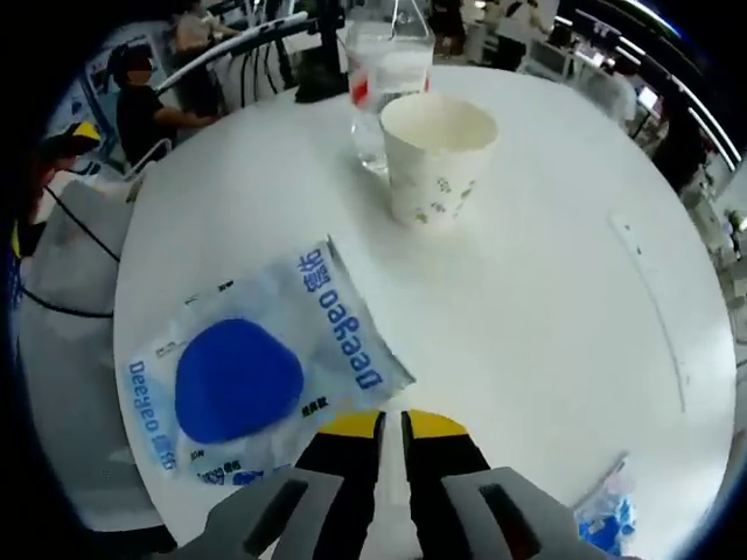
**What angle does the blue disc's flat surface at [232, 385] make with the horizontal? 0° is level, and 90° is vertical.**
3°.

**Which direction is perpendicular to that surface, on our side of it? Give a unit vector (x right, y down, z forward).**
x=-0.02, y=-0.38, z=-0.93

